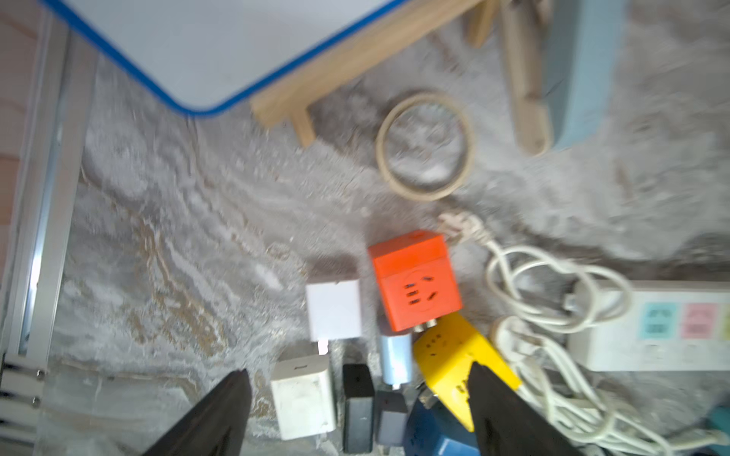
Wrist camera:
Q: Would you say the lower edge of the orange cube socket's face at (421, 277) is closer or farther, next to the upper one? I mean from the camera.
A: farther
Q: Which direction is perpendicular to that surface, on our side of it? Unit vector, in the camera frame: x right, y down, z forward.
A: (0.07, 0.07, -1.00)
